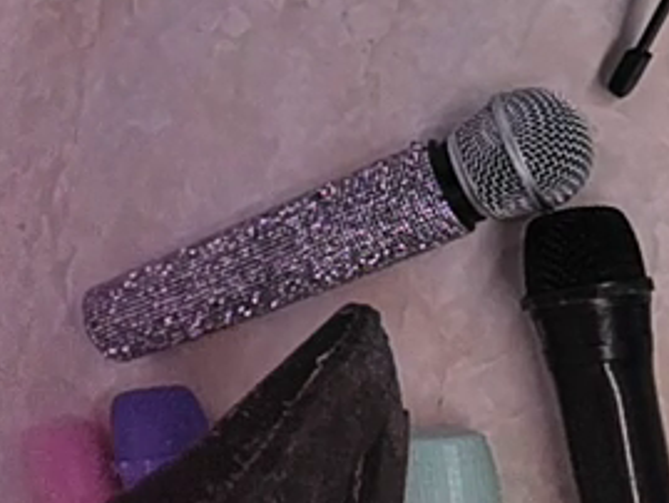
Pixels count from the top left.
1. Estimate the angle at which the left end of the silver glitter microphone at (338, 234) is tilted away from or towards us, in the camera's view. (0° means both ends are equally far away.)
25° away
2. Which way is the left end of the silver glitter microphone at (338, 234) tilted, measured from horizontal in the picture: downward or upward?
down
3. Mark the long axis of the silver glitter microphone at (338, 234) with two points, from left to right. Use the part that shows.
(89, 337) and (585, 121)
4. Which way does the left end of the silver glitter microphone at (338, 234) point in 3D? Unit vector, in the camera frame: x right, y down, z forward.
(-0.84, 0.38, 0.39)
